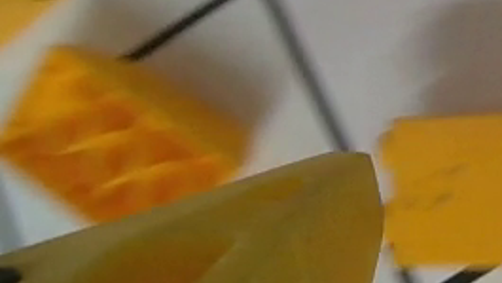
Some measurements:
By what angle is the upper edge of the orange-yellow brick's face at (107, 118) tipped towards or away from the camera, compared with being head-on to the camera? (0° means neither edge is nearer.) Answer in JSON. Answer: {"direction": "towards", "degrees": 6}
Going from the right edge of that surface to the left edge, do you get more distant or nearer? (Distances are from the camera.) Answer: more distant
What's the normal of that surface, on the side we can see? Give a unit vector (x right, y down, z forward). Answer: (-0.56, 0.12, -0.82)
